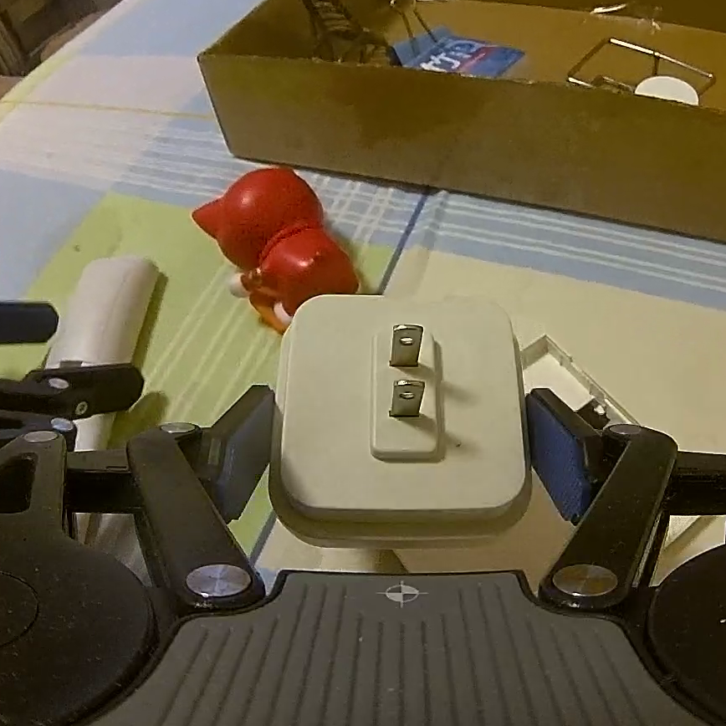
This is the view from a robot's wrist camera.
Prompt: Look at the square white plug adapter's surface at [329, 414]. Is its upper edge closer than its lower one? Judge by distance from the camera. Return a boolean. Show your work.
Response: Normal (right, down, forward): (-0.06, -0.51, -0.86)
Result: false

